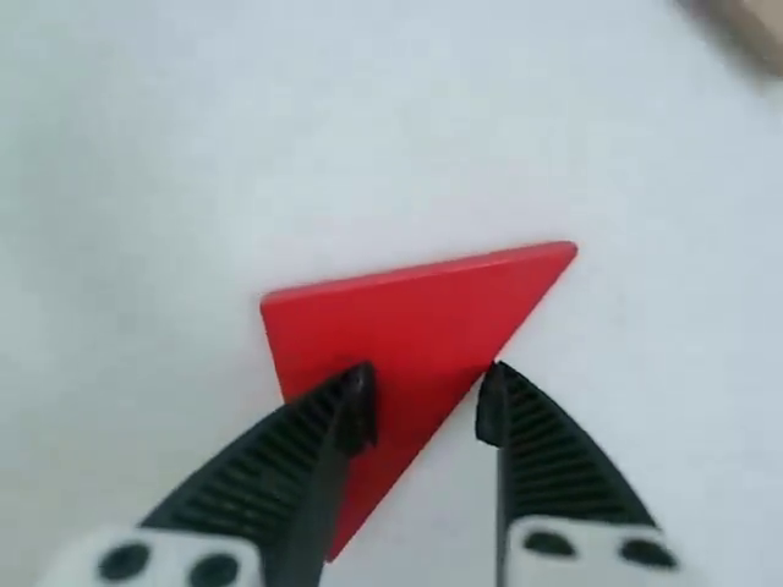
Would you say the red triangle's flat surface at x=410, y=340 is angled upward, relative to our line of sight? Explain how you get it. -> Normal (right, down, forward): x=-0.06, y=0.38, z=-0.92
Result: nope
